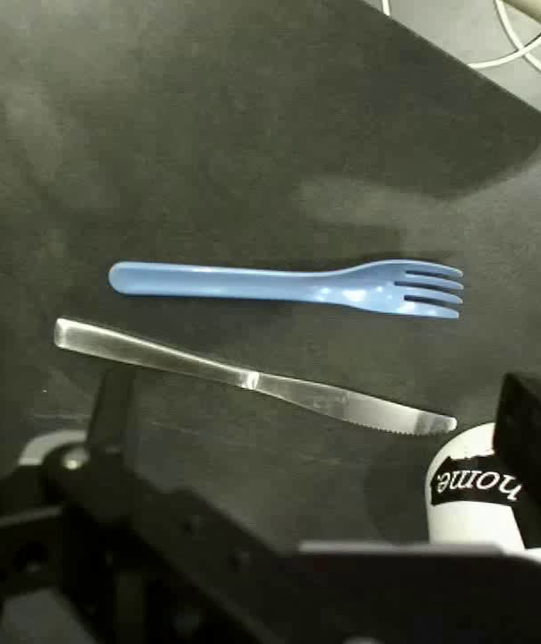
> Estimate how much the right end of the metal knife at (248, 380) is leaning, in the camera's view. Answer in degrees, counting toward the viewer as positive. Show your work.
Ends: right (453, 433); left (54, 330)
Axis, left to right (right, down, forward): (0.97, 0.24, -0.06)
Result: 4
